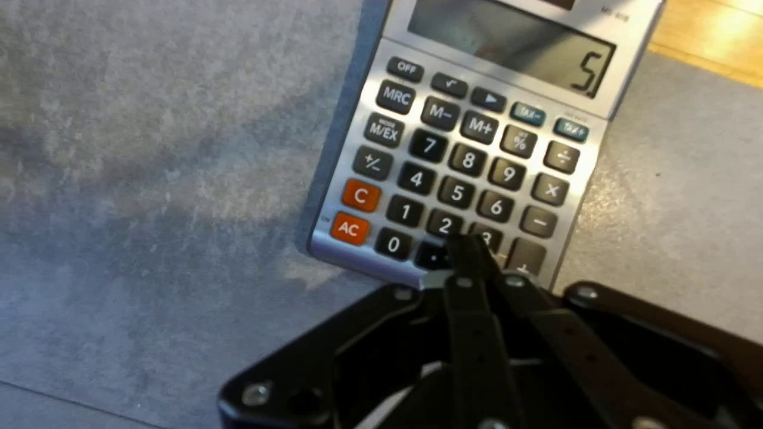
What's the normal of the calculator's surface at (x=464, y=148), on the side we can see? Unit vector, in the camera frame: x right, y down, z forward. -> x=0.03, y=0.01, z=-1.00
